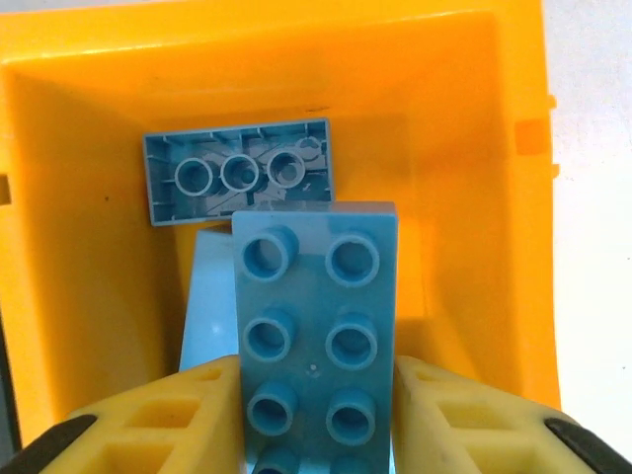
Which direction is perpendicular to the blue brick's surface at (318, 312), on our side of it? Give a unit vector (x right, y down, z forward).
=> [-0.09, 0.18, -0.98]
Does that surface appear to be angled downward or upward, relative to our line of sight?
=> Down.
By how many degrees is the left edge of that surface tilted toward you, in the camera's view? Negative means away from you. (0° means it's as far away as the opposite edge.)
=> -5
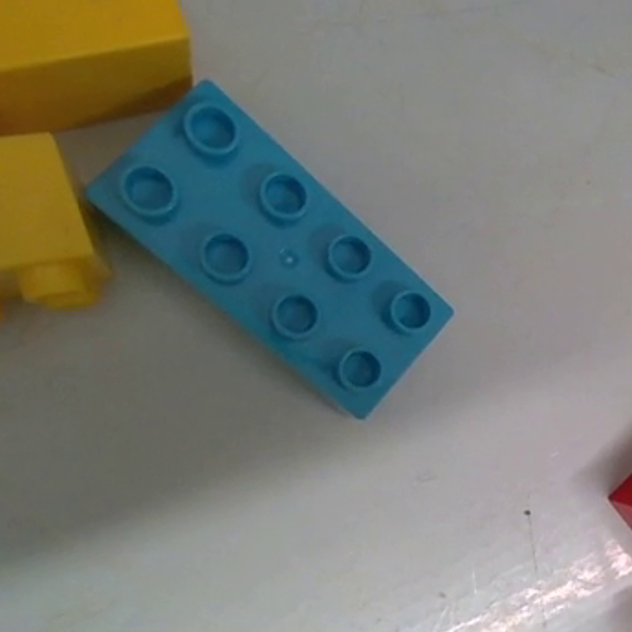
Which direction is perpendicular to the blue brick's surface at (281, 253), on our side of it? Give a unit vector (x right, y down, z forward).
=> [0.15, -0.10, -0.98]
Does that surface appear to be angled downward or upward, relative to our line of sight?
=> Up.
